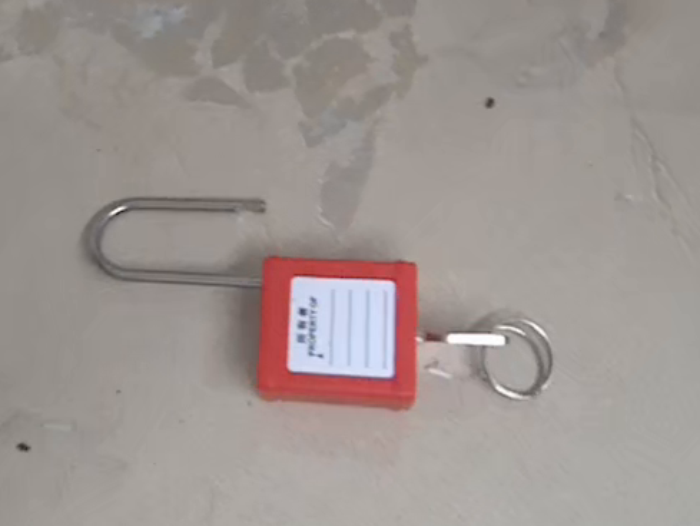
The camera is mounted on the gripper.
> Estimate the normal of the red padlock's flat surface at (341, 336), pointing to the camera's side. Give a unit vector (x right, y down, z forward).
(0.02, -0.29, -0.96)
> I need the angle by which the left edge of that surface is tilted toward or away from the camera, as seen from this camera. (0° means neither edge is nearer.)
toward the camera by 1°
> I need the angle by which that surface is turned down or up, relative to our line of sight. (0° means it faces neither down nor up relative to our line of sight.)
up by 13°
